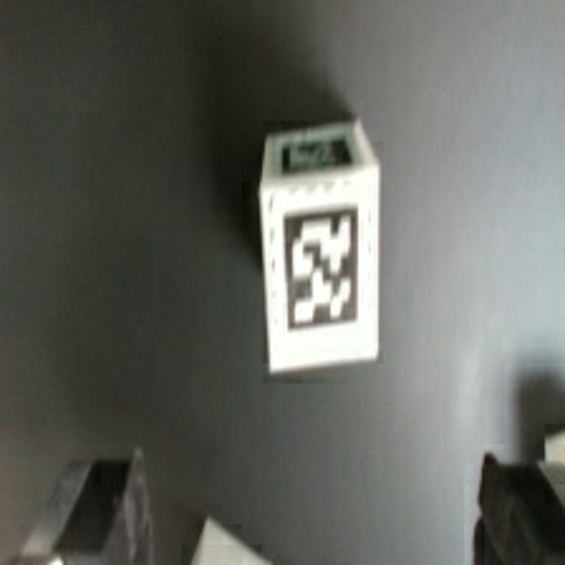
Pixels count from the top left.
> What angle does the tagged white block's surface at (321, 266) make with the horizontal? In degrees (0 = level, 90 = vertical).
0°
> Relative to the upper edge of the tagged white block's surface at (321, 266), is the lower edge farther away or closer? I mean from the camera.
farther away
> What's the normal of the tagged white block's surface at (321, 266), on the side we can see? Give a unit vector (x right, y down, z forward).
(0.00, 0.40, -0.92)
